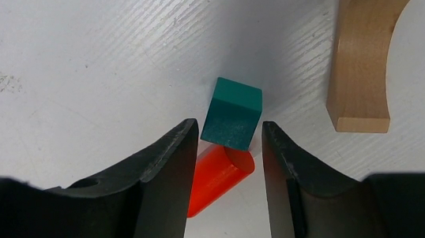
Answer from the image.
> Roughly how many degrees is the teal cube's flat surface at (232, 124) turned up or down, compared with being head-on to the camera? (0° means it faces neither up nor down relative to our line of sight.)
down by 30 degrees
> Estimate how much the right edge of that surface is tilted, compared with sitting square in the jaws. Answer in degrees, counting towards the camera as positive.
3
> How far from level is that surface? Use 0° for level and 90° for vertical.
1 degree
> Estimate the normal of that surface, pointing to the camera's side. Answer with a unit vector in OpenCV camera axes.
[-0.13, 0.48, -0.87]
